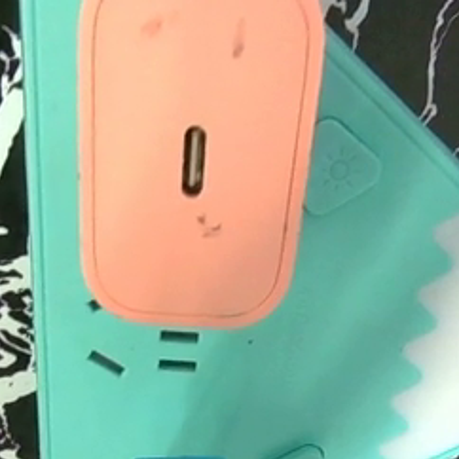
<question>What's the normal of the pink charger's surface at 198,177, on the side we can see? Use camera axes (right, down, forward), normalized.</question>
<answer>[0.04, 0.27, -0.96]</answer>
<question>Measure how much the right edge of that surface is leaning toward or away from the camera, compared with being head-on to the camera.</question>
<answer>0°</answer>
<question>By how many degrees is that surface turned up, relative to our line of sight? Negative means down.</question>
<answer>-12</answer>
